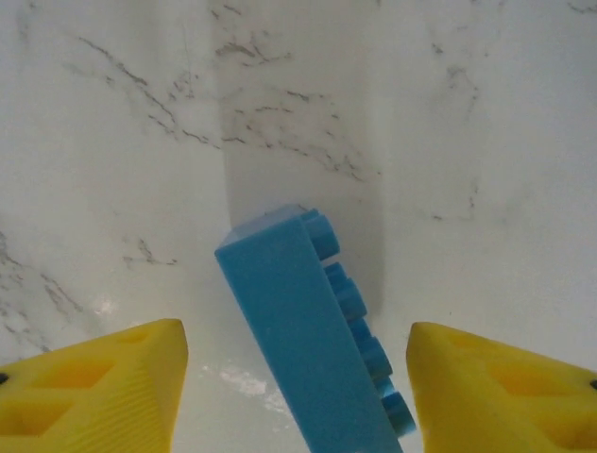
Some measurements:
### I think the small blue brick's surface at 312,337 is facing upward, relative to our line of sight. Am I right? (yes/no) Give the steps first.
Normal (right, down, forward): (0.06, 0.14, -0.99)
Result: no

